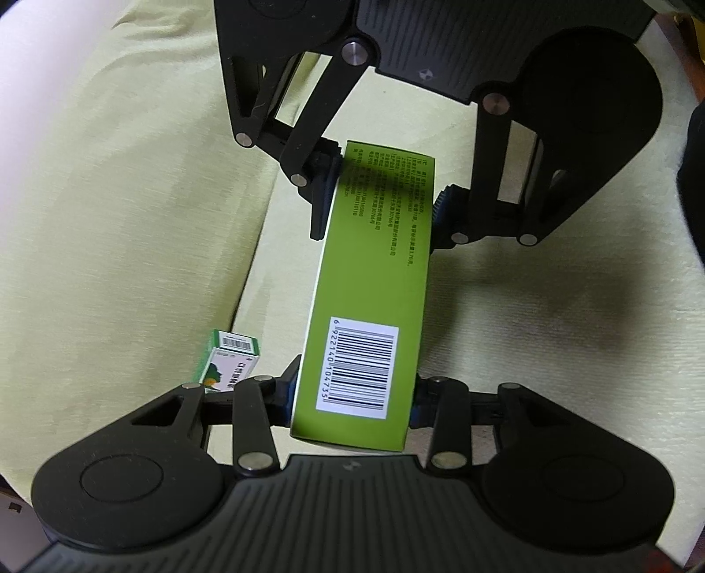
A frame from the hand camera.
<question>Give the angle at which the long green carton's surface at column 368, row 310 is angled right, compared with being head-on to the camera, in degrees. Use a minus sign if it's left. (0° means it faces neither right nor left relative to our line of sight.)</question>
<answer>3</answer>
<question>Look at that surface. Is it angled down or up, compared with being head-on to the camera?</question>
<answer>up</answer>
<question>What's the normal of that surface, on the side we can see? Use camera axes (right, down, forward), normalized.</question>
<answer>x=0.00, y=-0.25, z=-0.97</answer>
